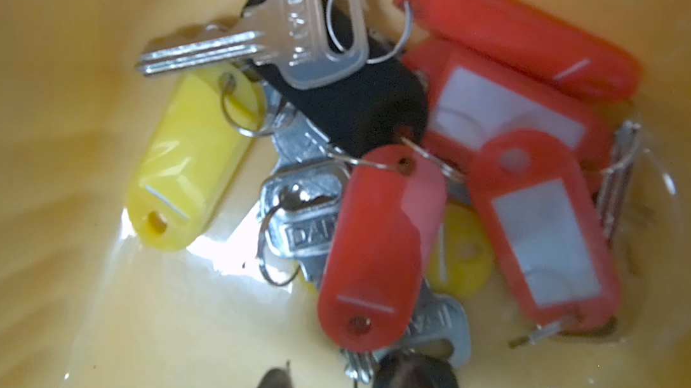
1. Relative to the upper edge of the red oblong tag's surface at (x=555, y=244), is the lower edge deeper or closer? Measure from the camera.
Deeper
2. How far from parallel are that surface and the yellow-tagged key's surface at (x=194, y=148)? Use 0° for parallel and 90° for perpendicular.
5°
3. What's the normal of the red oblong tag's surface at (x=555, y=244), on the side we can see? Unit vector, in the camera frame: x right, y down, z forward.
[-0.04, 0.35, -0.94]
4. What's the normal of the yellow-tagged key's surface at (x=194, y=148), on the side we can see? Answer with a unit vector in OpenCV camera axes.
[-0.12, 0.36, -0.93]
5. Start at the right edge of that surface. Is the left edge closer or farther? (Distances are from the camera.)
Farther
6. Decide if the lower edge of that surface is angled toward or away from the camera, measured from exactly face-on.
Away
